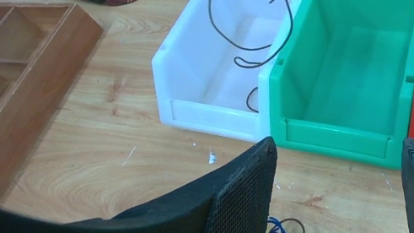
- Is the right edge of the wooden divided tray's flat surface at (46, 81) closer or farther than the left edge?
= Farther.
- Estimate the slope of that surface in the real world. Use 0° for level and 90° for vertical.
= 90°.
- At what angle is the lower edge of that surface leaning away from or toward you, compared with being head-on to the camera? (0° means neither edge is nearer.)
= Away by 2°.
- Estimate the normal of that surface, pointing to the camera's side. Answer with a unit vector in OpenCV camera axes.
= x=0.85, y=0.06, z=-0.52
